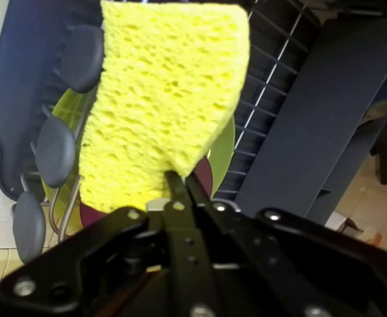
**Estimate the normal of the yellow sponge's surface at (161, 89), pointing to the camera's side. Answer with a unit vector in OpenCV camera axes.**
x=-0.22, y=0.16, z=-0.96

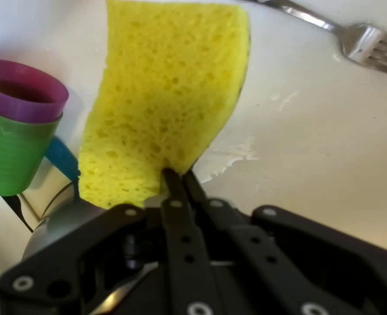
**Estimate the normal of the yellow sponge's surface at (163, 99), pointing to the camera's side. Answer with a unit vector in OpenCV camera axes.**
x=-0.12, y=0.31, z=-0.94

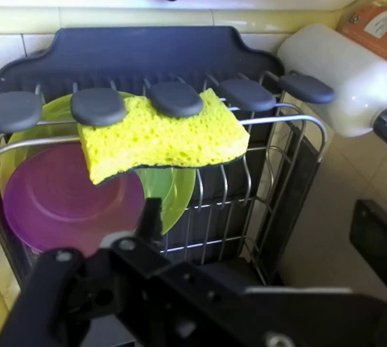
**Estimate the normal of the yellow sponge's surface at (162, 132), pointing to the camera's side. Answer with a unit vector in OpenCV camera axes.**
x=0.09, y=-0.70, z=-0.71

